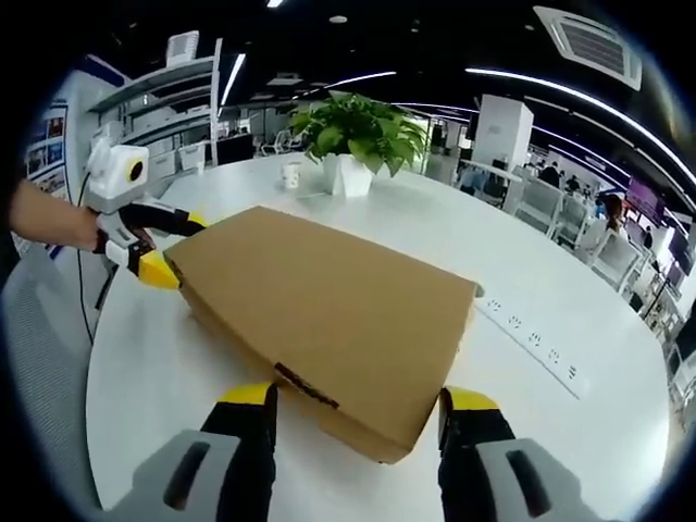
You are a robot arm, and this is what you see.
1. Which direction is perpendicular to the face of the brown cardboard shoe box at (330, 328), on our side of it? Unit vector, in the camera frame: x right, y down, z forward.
x=0.03, y=-0.82, z=-0.57
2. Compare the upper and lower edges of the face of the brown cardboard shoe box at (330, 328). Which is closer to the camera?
lower
